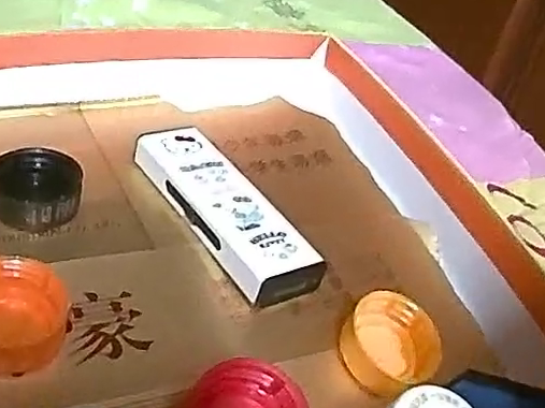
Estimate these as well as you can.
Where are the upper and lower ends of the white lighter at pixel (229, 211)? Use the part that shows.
(151, 124) and (303, 300)

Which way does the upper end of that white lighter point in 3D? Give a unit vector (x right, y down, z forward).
(-0.57, -0.60, 0.56)

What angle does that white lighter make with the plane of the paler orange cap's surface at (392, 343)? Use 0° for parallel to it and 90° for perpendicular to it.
15°

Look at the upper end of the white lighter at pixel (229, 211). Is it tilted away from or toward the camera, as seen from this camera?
Away

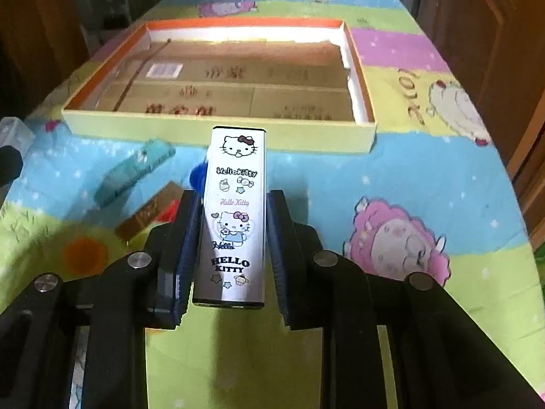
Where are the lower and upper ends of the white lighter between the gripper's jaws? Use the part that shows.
(226, 306) and (238, 127)

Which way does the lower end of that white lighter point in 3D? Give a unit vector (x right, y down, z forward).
(0.01, 0.91, -0.41)

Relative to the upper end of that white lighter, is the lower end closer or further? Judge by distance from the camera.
Closer

